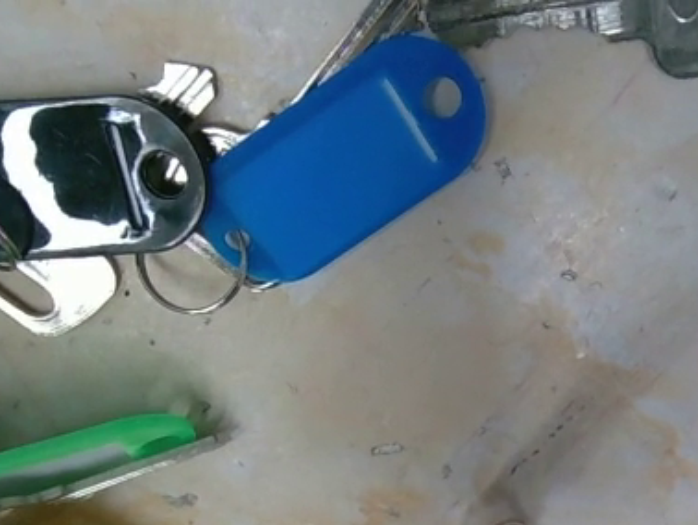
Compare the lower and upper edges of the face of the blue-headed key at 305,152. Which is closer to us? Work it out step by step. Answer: Normal (right, down, forward): x=0.01, y=0.33, z=-0.94
Result: The upper edge.
